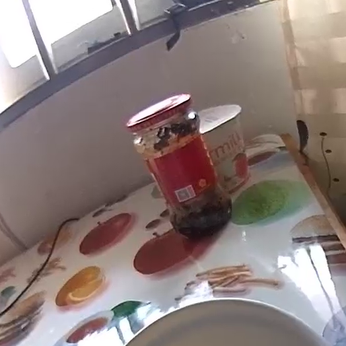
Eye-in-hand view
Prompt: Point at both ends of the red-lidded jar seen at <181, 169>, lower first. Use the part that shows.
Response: <213, 233> and <152, 105>

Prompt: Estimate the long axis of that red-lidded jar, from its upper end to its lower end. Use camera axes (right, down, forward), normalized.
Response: (0.44, 0.85, 0.28)

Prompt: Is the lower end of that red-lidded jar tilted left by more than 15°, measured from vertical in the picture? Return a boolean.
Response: false

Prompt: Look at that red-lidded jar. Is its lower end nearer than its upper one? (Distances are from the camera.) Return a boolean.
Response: false

